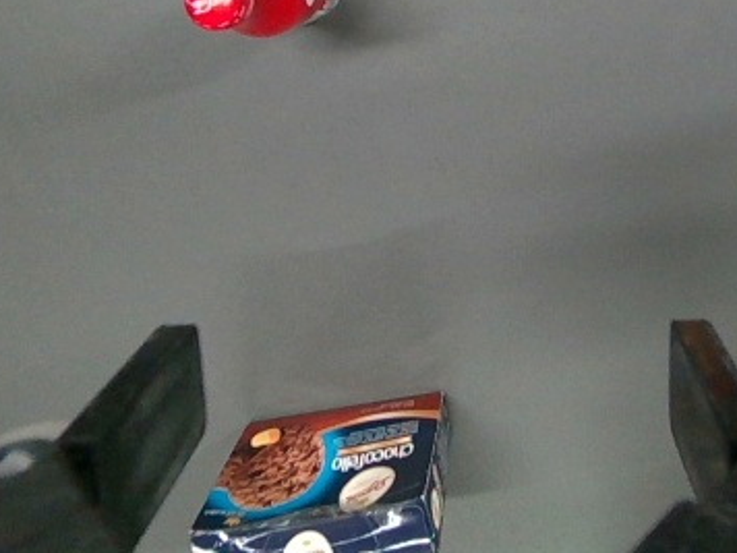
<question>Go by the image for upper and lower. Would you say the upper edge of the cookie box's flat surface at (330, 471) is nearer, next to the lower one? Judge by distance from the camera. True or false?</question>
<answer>false</answer>
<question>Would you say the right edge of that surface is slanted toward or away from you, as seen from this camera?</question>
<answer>toward</answer>
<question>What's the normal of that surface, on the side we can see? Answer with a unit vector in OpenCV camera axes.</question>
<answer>[-0.20, -0.90, -0.39]</answer>
